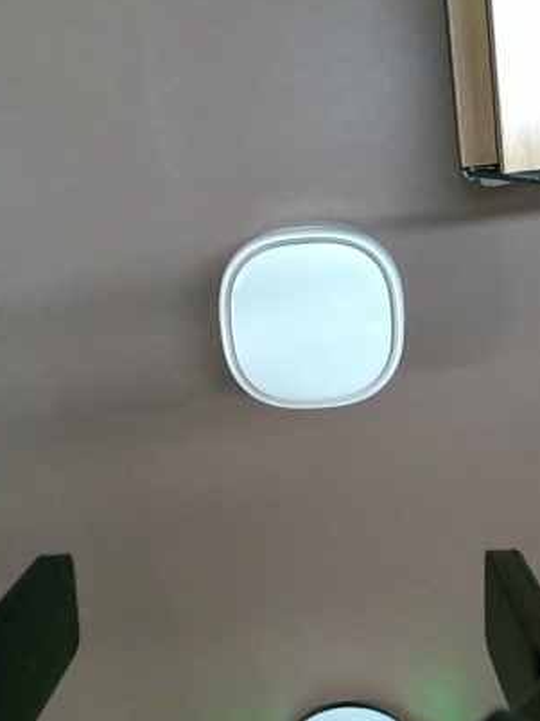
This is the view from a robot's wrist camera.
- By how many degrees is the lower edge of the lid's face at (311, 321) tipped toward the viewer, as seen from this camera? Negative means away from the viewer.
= -12
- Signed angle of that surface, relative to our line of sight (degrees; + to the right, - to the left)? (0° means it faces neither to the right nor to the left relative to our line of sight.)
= -1
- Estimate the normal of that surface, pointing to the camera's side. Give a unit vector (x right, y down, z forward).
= [-0.08, 0.26, -0.96]
